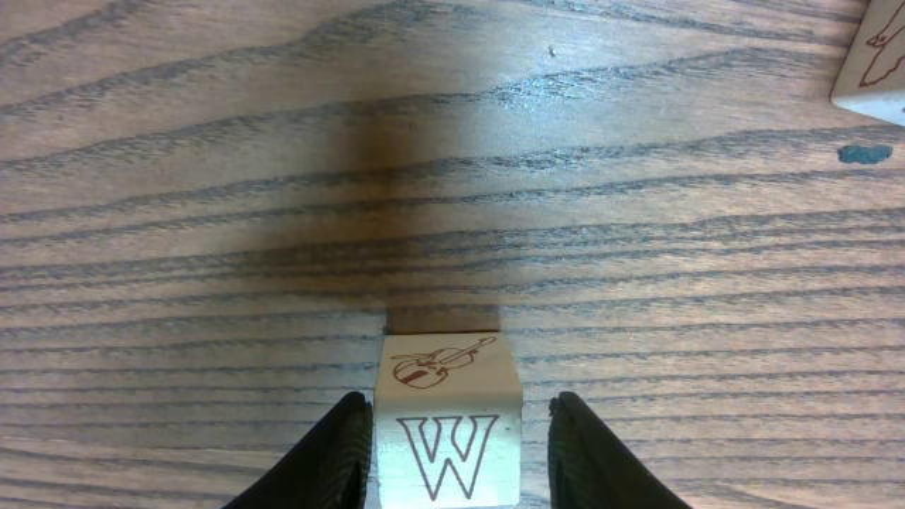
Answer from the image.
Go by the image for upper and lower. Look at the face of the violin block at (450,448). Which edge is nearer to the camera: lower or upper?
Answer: upper
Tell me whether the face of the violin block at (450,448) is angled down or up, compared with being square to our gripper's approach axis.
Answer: up
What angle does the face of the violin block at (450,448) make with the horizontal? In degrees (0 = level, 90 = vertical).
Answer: 7°
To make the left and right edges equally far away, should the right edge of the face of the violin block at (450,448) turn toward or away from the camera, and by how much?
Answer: turn it toward the camera by 5°
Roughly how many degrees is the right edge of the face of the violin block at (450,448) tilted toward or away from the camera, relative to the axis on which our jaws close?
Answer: away by 4°
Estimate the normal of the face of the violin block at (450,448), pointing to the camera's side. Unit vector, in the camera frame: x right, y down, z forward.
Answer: x=0.07, y=0.12, z=-0.99
